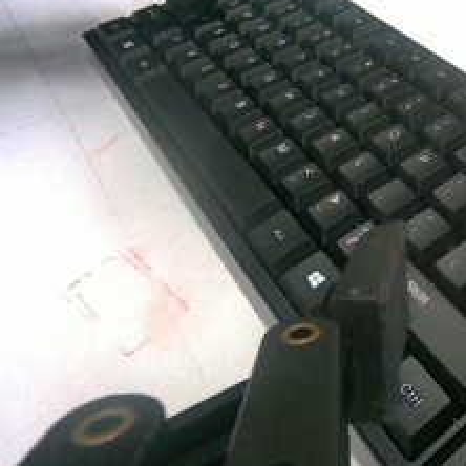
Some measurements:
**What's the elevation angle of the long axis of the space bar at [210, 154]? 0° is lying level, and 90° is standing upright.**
1°

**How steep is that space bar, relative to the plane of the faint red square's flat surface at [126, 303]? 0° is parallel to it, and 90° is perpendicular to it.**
1°

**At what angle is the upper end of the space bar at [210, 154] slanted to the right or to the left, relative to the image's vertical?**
37° to the left

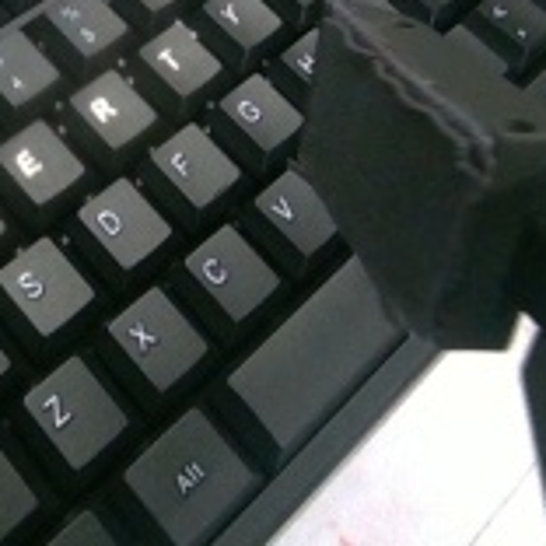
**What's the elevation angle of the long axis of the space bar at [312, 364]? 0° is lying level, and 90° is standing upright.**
1°

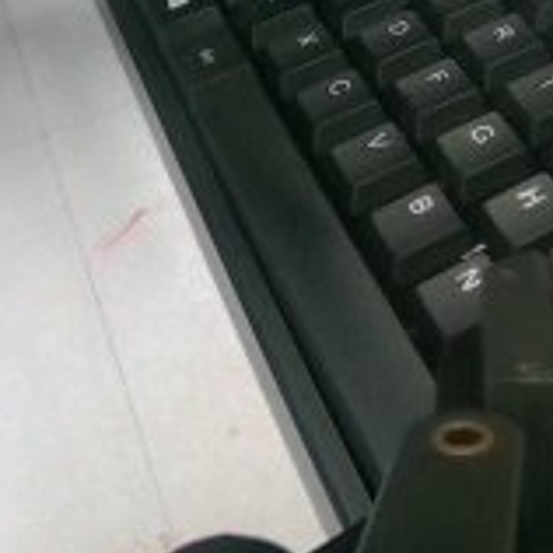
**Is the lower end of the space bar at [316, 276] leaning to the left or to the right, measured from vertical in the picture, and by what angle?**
28° to the right

